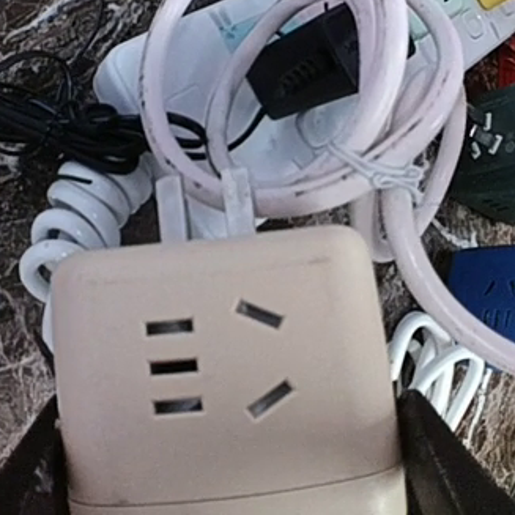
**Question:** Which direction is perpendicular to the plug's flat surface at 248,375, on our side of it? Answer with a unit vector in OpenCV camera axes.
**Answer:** [0.08, -0.19, -0.98]

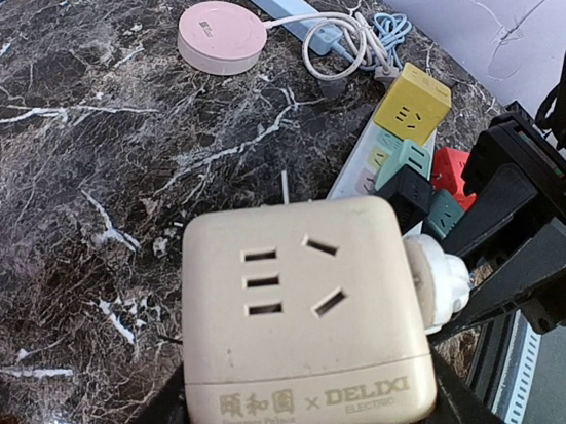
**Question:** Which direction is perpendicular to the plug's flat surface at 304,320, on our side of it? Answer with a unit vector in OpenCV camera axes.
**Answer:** [-0.06, -0.47, -0.88]

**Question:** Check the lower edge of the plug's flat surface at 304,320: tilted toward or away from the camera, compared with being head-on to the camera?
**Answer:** Toward the camera

